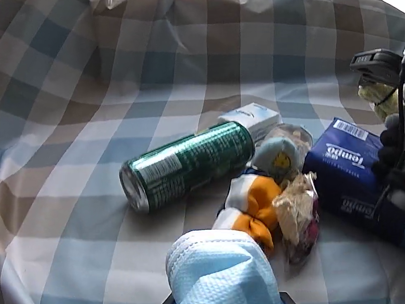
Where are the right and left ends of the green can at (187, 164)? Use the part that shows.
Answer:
(251, 137) and (125, 194)
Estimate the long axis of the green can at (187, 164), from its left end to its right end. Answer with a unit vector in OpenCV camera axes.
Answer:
[0.81, -0.34, 0.47]
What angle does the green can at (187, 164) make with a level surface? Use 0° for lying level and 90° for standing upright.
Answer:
0 deg
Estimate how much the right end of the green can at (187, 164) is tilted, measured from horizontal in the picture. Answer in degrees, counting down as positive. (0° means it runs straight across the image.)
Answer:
-24
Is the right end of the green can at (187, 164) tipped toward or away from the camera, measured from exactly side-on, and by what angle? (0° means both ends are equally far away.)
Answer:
away by 26 deg
